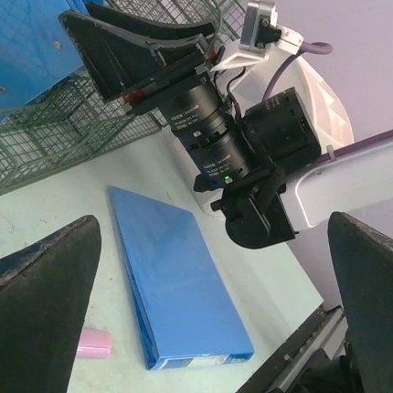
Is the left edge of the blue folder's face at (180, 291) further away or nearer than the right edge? Nearer.
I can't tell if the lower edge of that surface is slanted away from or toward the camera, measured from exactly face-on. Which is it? Toward.
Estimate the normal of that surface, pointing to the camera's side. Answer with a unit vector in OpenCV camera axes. (0.67, -0.62, -0.41)
